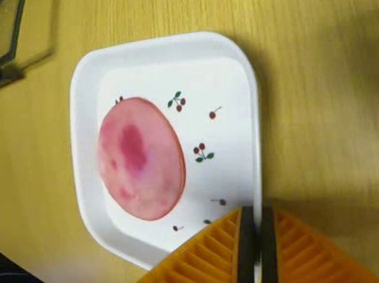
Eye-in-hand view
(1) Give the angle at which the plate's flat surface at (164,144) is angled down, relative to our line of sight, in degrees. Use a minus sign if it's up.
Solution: 7
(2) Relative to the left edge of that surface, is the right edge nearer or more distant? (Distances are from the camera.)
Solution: nearer
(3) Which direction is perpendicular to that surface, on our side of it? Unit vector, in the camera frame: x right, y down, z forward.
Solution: x=-0.56, y=0.09, z=-0.82
